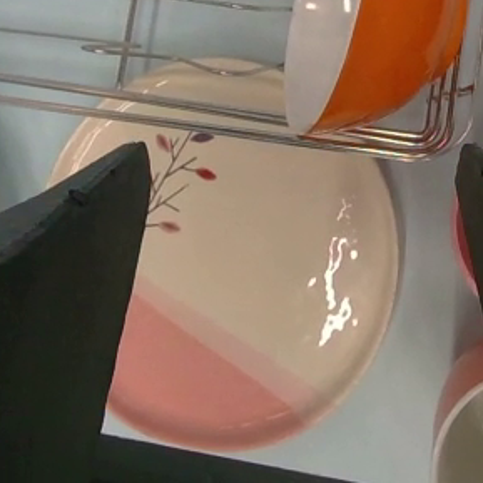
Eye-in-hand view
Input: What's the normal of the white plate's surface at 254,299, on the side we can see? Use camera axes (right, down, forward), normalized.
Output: (-0.31, 0.10, -0.95)
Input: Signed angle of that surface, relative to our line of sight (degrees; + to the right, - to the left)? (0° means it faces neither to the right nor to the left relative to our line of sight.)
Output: -17
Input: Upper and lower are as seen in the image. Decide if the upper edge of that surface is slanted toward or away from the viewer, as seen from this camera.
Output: Toward the viewer
